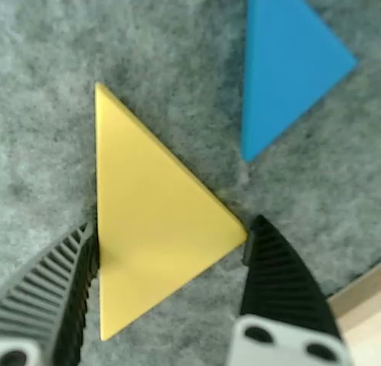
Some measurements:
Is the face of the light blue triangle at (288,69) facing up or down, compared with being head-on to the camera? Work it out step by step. Normal (right, down, forward): (0.16, 0.46, -0.87)
Result: down
